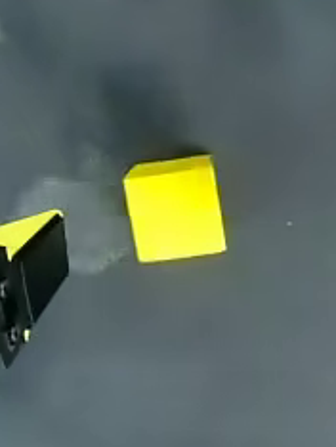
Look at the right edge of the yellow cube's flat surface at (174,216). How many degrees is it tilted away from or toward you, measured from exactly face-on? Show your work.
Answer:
Normal (right, down, forward): x=-0.06, y=0.30, z=-0.95
Result: 2 deg toward
